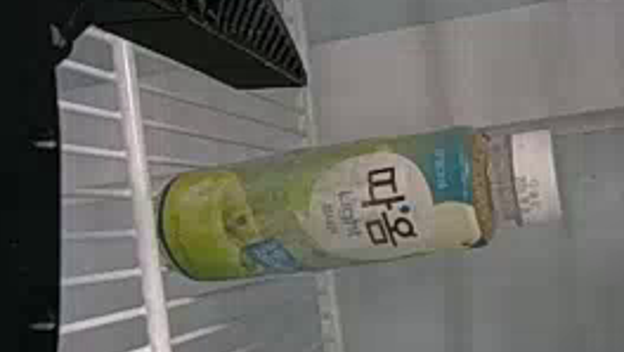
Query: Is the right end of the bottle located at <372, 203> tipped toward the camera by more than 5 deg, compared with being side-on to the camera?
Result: Yes.
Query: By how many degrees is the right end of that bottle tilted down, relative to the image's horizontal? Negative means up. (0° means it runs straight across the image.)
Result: -11
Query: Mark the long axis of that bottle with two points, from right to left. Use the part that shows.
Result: <554, 168> and <161, 244>
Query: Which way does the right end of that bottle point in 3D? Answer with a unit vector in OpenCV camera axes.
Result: (0.89, -0.20, -0.41)
